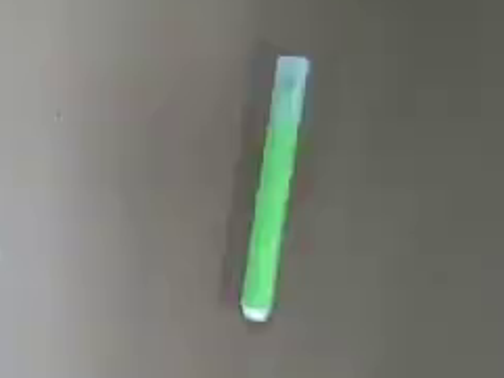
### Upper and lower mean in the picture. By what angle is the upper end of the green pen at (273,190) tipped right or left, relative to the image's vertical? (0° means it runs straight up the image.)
9 deg right.

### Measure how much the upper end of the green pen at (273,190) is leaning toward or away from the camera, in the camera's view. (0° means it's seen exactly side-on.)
0 deg.

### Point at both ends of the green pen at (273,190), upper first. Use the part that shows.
(295,56) and (252,320)

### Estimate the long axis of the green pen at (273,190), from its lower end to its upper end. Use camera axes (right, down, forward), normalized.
(0.15, -0.99, 0.00)

